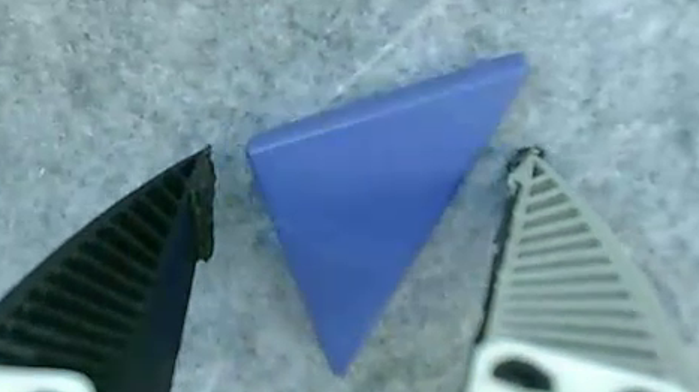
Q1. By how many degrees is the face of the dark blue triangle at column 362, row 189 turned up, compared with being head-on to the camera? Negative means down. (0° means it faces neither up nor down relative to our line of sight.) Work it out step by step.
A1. Normal (right, down, forward): x=0.07, y=0.44, z=-0.90
Result: -25

